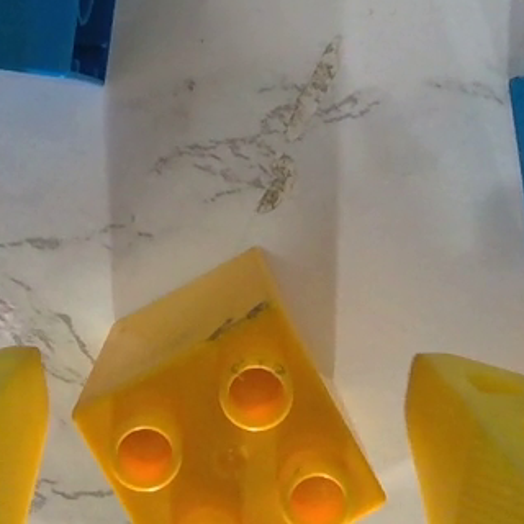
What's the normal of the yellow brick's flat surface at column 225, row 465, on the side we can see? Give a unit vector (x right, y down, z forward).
(0.03, 0.20, -0.98)
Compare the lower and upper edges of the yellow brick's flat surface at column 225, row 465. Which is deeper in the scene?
The lower edge.
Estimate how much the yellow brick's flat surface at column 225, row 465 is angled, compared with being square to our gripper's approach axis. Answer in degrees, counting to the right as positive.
-1
